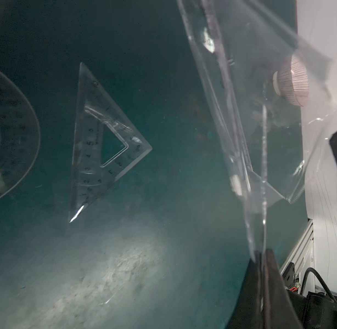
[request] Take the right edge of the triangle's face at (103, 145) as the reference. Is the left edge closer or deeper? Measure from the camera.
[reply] Closer
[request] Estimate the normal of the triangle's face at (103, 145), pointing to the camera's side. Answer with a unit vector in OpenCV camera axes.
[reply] (0.52, 0.03, -0.85)
